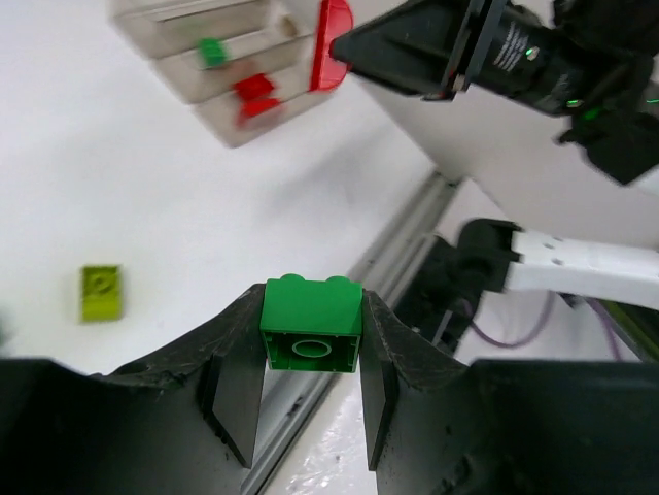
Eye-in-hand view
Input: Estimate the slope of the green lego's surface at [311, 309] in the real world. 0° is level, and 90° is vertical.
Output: 30°
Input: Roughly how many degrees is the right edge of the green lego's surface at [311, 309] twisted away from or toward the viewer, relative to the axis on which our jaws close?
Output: 0°
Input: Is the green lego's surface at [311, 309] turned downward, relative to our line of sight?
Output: No
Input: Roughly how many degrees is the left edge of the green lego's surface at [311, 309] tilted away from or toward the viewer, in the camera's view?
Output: 3° away
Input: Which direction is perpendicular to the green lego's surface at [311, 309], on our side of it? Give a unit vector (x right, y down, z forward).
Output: (0.00, -0.54, -0.84)
